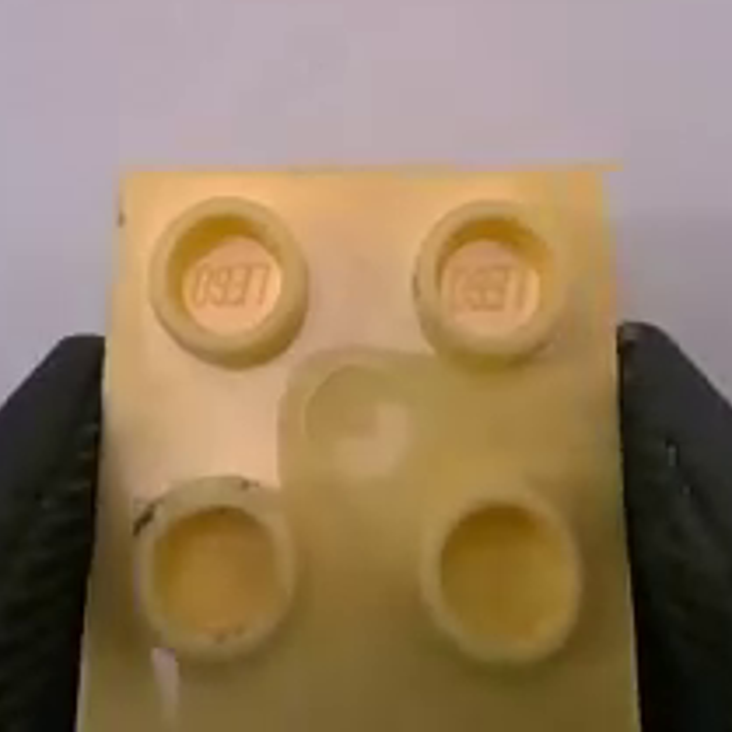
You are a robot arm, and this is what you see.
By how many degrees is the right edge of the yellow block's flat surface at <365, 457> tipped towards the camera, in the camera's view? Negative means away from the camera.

2

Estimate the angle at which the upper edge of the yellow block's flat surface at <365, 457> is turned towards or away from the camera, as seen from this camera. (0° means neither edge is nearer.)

1 deg away from the camera.

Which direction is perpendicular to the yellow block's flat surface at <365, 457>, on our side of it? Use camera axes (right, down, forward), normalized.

(-0.03, -0.08, -1.00)

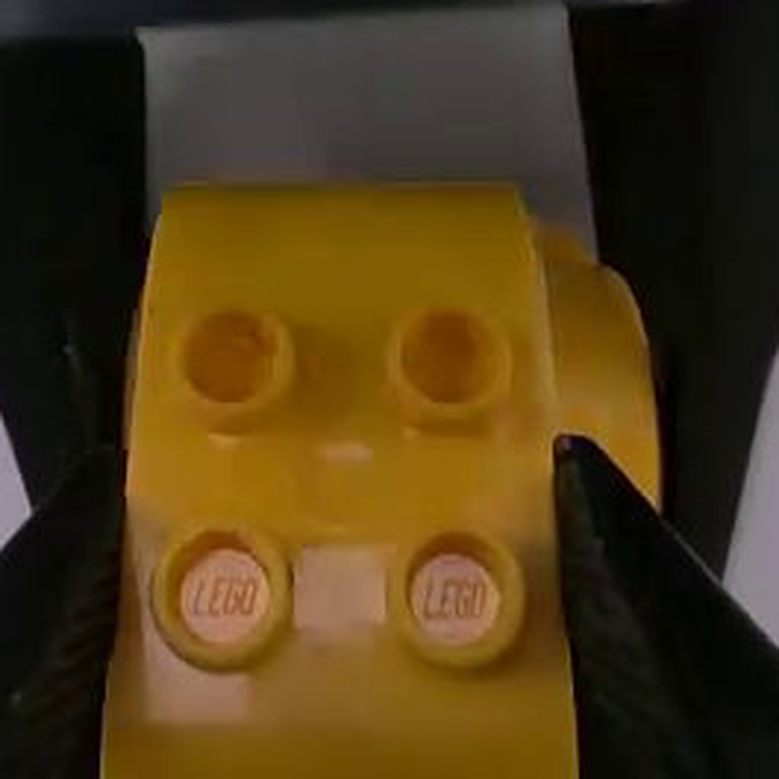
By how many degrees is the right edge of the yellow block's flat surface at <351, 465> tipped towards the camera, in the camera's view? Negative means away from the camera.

0

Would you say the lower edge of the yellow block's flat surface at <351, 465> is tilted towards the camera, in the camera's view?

Yes.

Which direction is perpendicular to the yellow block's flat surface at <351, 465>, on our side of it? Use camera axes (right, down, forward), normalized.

(0.03, -0.32, -0.95)

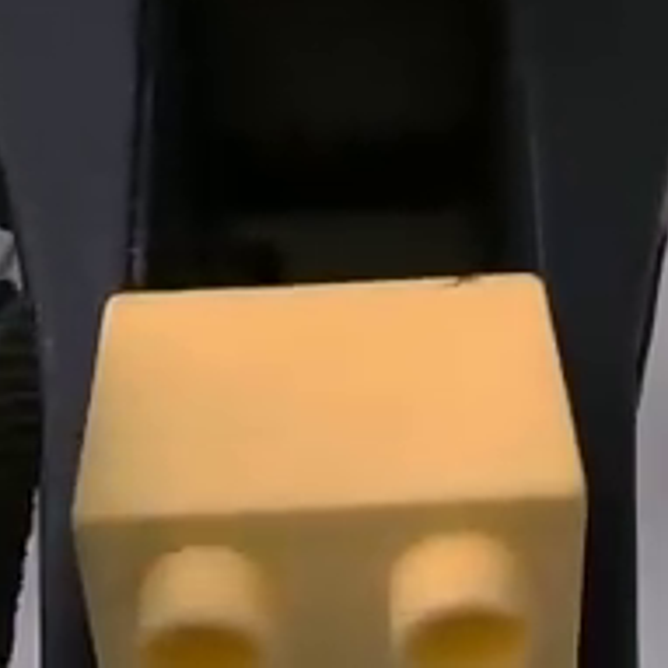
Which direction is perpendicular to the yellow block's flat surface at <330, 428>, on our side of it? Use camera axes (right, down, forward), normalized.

(-0.05, -0.63, -0.78)

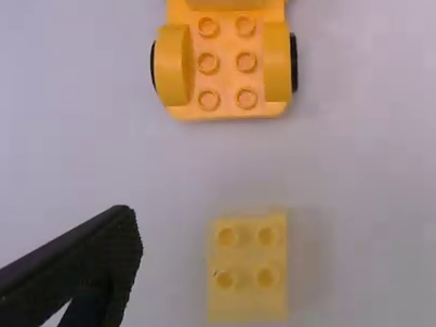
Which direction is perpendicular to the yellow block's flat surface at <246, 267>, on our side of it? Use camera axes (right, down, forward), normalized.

(-0.17, 0.00, -0.99)

